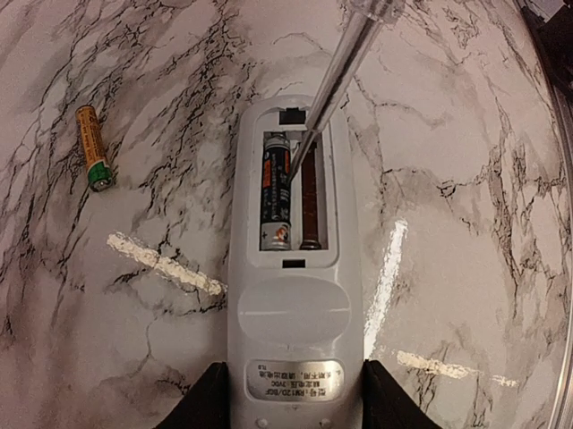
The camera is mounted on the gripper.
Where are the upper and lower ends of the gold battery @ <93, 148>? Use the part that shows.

<84, 105> and <103, 189>

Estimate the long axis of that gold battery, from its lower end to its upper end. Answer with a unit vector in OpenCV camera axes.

(-0.48, -0.85, 0.21)

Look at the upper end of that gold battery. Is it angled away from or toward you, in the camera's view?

Away.

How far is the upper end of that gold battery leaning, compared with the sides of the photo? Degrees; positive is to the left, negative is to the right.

13

